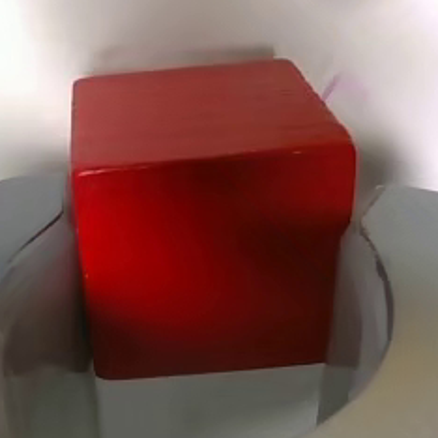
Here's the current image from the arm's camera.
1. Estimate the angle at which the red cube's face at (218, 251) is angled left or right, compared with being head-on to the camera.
right by 9°
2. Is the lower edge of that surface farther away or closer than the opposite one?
farther away
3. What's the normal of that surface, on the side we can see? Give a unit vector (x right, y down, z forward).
[0.14, 0.45, -0.88]
